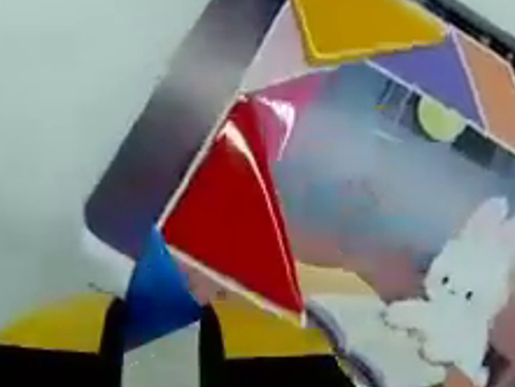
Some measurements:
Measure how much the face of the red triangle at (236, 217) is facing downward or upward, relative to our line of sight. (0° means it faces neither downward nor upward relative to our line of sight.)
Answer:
0°
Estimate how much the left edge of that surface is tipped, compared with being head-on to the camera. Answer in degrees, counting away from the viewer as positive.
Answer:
-2
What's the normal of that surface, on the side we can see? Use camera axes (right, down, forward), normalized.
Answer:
x=0.08, y=-0.05, z=-1.00
